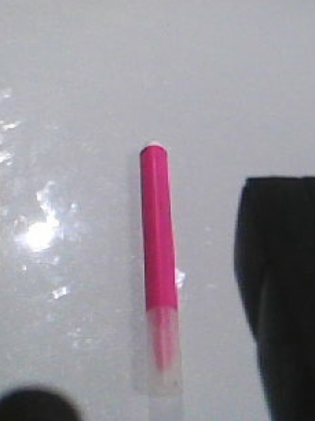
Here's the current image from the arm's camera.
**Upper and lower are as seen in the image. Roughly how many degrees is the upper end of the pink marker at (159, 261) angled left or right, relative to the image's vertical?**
3° left

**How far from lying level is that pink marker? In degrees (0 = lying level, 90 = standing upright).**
4°

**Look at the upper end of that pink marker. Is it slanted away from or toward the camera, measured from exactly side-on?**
Away from the camera

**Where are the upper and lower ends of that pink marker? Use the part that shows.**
(152, 142) and (166, 394)

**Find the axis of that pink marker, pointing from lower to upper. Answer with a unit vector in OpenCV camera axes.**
x=-0.05, y=-0.89, z=0.46

